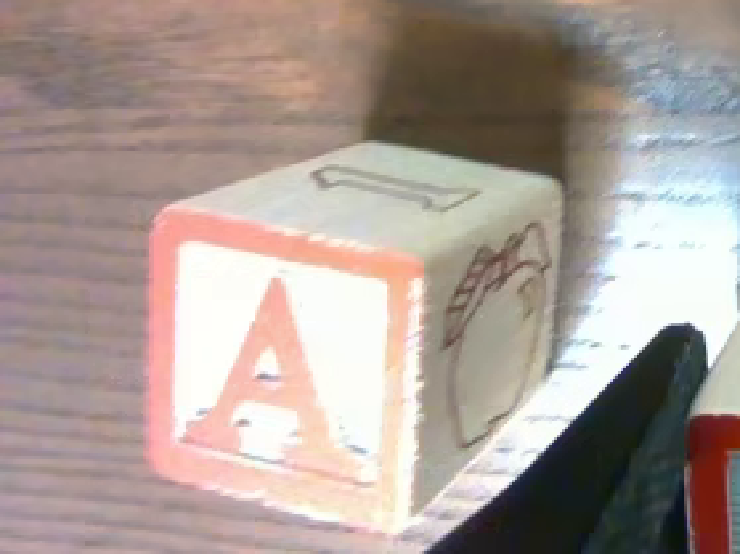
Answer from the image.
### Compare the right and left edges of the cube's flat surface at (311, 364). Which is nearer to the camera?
Right.

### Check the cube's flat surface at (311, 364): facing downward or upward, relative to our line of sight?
Down.

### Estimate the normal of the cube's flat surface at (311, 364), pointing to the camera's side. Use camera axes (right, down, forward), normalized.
x=-0.57, y=0.32, z=-0.76

